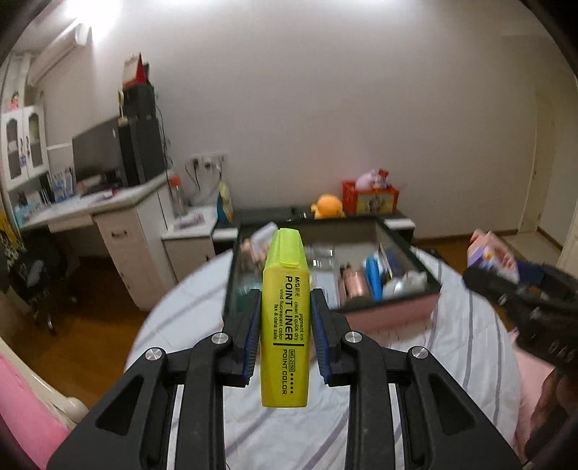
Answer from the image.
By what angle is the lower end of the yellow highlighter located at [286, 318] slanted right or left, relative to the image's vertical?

0°

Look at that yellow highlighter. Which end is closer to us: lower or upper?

the lower end

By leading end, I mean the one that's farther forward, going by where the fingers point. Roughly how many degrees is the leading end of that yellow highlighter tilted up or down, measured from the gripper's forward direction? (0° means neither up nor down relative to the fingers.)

44° up

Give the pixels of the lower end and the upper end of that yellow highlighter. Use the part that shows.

[285, 407] and [286, 228]

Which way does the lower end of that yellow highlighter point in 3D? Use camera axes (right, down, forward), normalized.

x=0.00, y=0.85, z=-0.52

